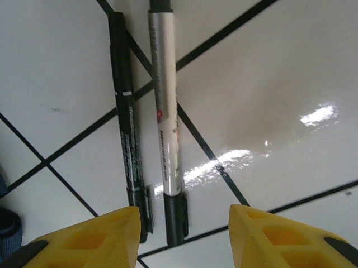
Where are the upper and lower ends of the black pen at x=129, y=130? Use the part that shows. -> x=113, y=12 and x=145, y=242
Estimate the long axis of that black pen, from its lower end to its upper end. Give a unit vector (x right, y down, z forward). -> x=-0.03, y=-0.91, z=-0.41
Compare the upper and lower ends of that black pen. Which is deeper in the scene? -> Lower.
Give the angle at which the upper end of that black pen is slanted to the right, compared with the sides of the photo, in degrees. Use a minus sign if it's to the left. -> -8
